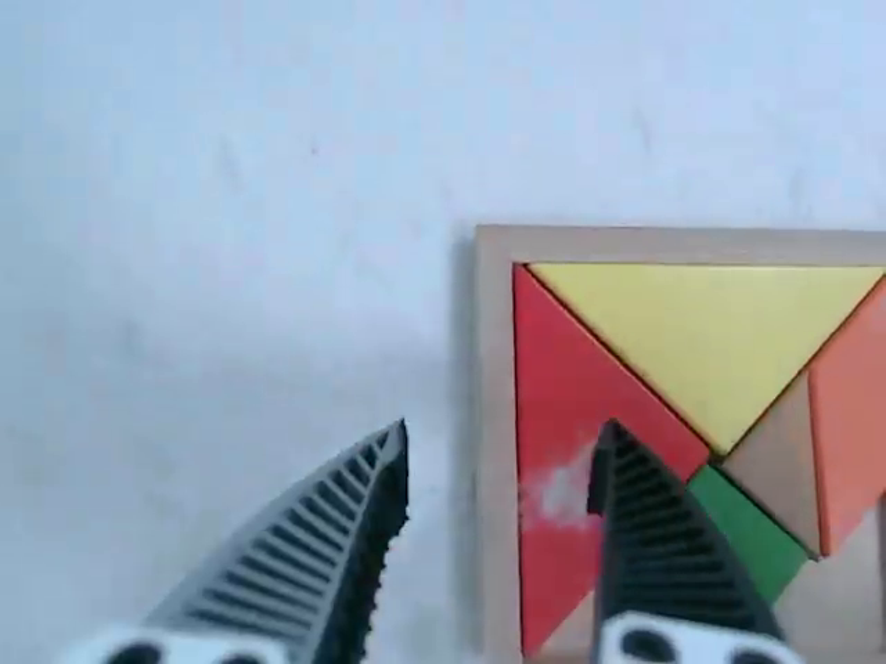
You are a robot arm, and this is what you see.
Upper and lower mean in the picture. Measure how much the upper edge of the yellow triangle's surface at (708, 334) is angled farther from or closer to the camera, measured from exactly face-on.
farther by 9 degrees

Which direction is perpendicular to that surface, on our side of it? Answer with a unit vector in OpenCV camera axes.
x=0.07, y=-0.15, z=-0.99

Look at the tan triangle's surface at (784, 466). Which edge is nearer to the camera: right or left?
left

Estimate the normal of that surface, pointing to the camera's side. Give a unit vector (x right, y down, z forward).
x=0.07, y=-0.12, z=-0.99

